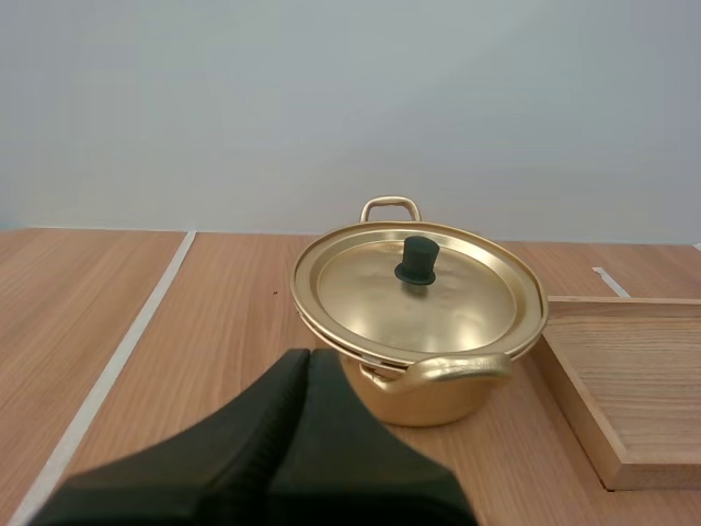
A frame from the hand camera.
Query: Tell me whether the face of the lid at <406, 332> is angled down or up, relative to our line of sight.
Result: up
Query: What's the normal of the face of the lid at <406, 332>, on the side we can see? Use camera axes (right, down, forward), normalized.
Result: x=0.04, y=-0.86, z=-0.51
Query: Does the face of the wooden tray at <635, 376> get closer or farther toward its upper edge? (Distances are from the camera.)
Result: farther
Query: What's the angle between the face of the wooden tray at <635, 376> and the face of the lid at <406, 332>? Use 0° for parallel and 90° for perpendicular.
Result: 1°
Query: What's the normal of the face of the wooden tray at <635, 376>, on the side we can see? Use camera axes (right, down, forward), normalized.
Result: x=0.04, y=-0.85, z=-0.52
